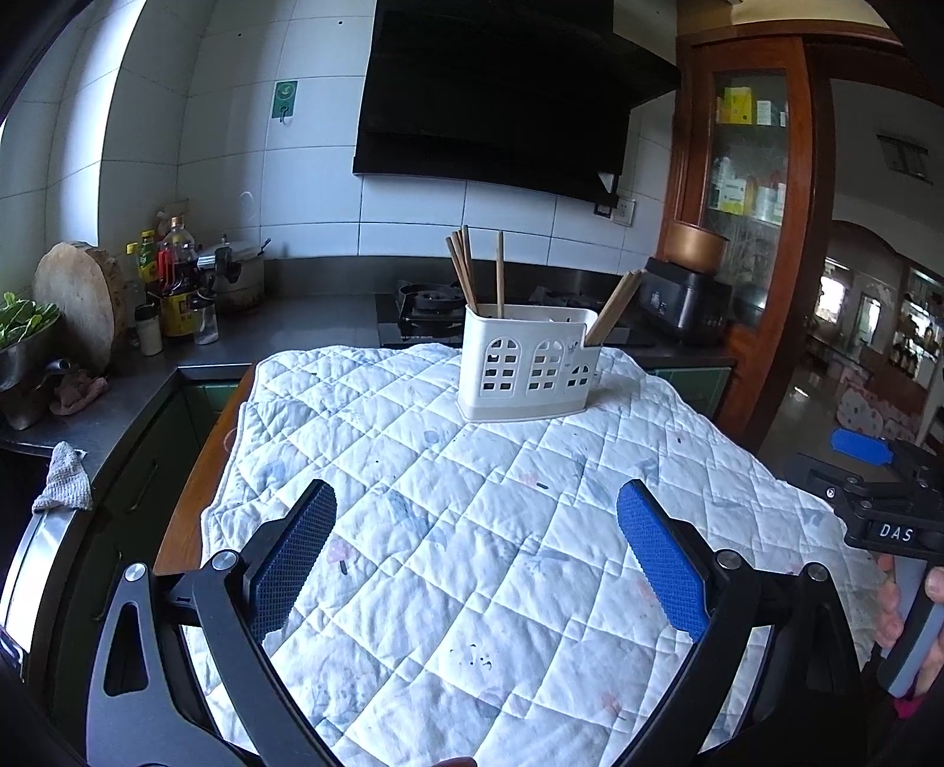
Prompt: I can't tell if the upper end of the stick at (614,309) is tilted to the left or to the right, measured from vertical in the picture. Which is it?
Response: to the right

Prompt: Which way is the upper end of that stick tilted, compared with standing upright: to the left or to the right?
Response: to the right

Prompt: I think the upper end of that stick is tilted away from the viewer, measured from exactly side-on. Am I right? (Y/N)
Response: N

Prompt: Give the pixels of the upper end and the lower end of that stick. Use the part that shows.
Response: (638,269) and (589,348)

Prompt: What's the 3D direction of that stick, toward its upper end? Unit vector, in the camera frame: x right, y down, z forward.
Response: (0.19, -0.58, -0.79)

